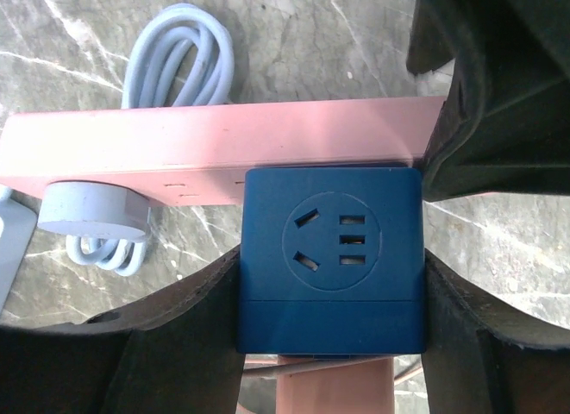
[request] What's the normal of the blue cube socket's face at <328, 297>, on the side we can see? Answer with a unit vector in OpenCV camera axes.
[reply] (-0.19, -0.22, -0.96)
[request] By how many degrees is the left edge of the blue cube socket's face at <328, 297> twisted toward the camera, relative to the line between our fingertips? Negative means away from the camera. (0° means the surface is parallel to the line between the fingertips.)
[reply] -1
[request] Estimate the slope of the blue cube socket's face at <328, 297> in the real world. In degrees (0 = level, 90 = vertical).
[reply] 20°.
